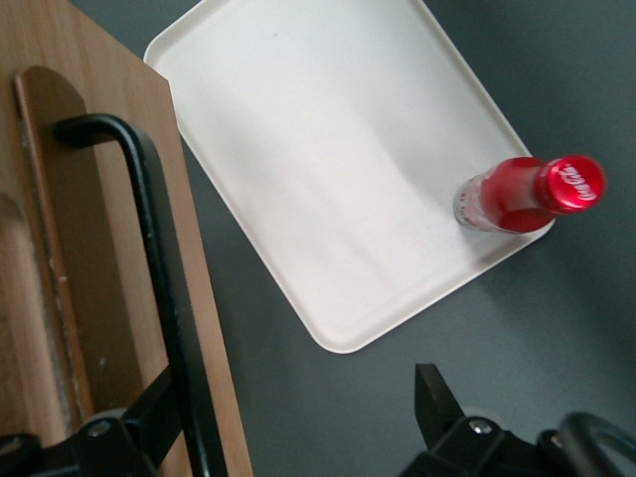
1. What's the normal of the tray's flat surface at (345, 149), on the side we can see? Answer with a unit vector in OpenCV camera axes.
[-0.13, 0.04, -0.99]
